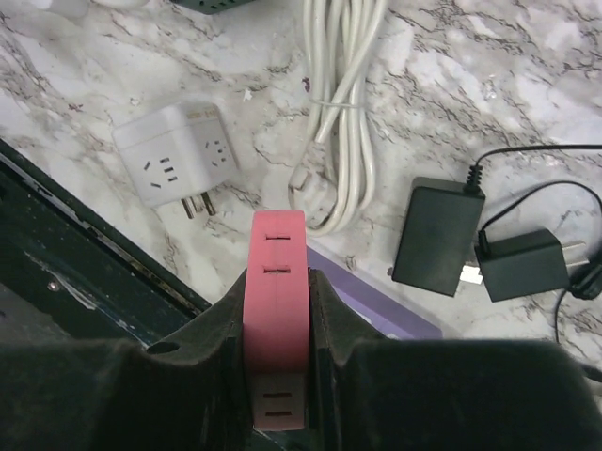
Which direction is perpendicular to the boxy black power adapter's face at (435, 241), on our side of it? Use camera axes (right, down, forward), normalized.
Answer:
[-0.29, 0.34, -0.89]
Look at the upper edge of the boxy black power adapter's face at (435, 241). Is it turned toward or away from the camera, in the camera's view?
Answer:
toward
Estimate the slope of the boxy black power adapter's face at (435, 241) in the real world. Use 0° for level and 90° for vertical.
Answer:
3 degrees
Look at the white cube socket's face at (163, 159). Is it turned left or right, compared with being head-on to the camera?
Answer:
left
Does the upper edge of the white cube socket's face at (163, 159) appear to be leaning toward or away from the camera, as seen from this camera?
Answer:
toward
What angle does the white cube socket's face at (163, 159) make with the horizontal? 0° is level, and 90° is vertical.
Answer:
1 degree
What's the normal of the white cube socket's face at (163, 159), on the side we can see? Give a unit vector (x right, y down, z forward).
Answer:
[-0.23, 0.36, -0.91]
